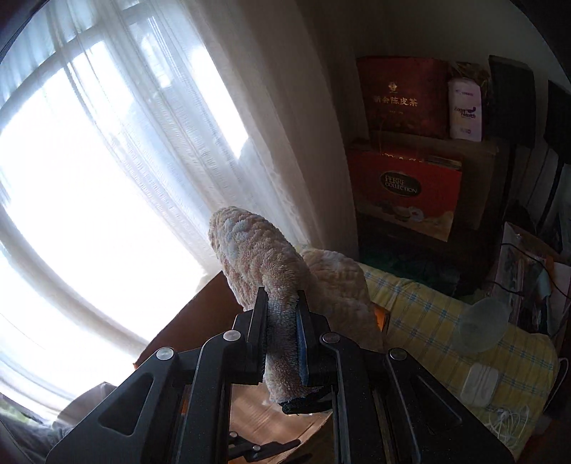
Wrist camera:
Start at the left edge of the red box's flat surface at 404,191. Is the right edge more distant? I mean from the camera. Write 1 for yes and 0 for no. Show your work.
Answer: Normal (right, down, forward): x=-0.62, y=0.68, z=-0.39
Result: 0
